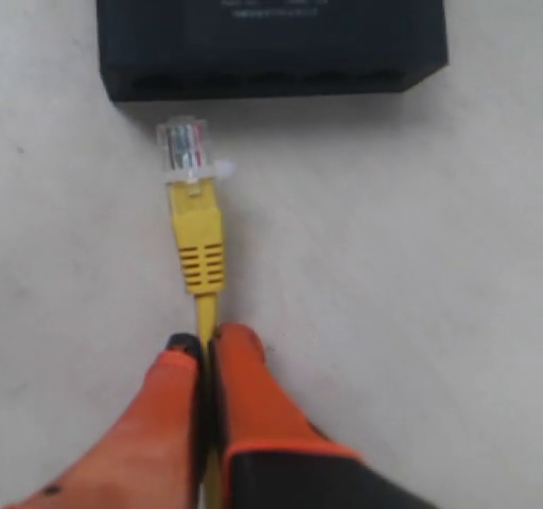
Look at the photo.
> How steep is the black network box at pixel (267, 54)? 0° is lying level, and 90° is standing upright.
0°
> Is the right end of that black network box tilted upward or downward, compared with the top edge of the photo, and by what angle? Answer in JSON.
{"direction": "up", "degrees": 1}
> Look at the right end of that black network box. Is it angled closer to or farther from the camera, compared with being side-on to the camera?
farther
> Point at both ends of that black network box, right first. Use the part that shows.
(449, 52) and (99, 55)
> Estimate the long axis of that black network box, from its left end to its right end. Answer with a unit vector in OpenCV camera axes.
(0.97, -0.05, 0.23)
